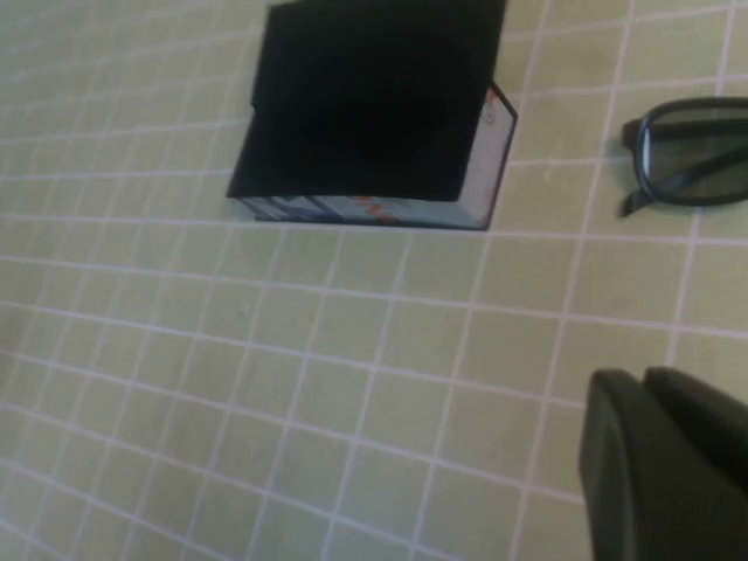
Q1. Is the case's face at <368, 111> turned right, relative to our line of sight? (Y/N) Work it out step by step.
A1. Normal (right, down, forward): [-0.49, -0.26, -0.83]
Result: N

